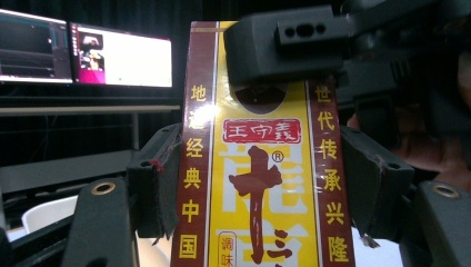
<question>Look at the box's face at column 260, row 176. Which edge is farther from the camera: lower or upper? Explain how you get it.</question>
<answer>Normal (right, down, forward): [-0.04, -0.31, -0.95]
Result: The upper edge.</answer>
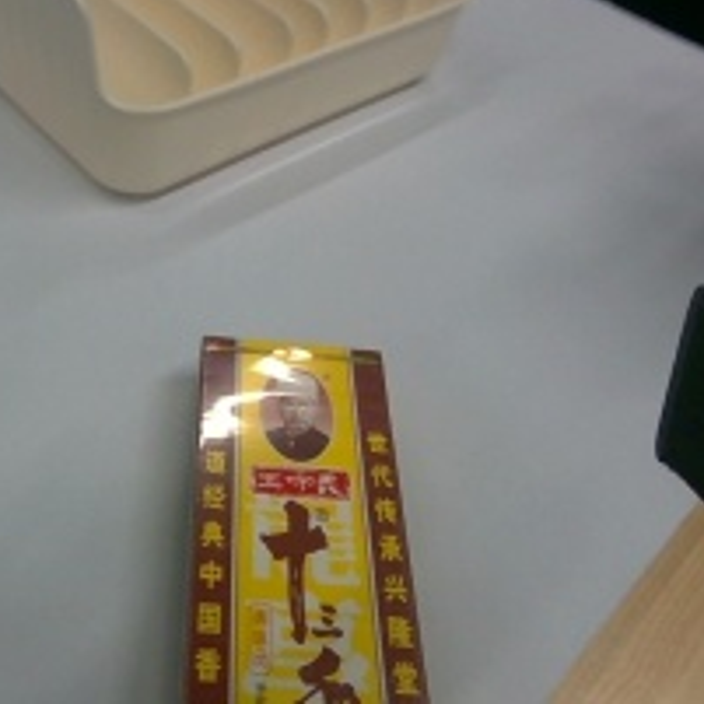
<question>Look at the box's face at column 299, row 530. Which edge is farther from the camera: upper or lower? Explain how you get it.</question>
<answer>Normal (right, down, forward): [0.24, -0.61, -0.75]
Result: The upper edge.</answer>
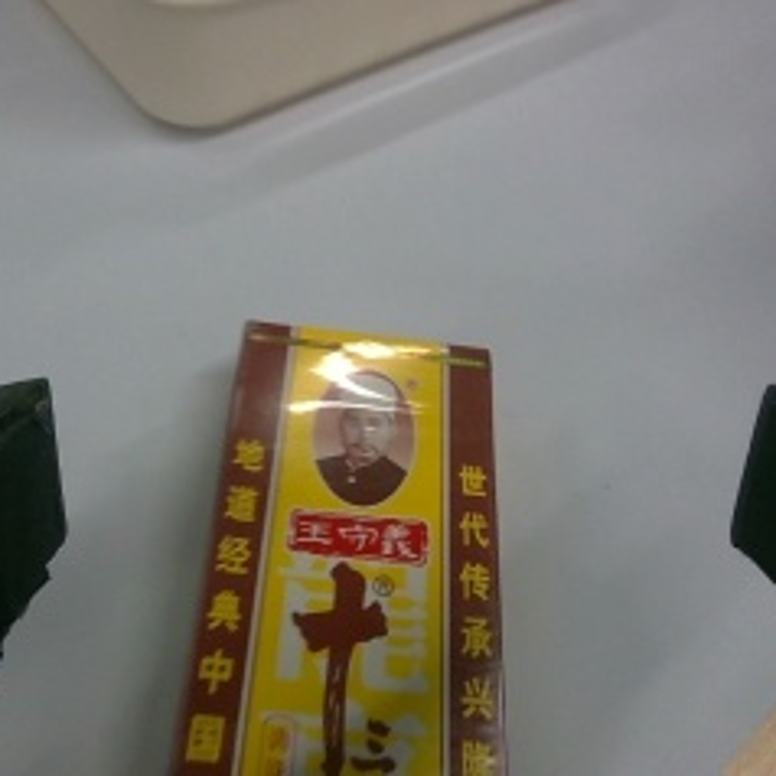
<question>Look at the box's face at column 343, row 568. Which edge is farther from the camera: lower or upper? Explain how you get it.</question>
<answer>Normal (right, down, forward): [0.16, -0.52, -0.84]
Result: The upper edge.</answer>
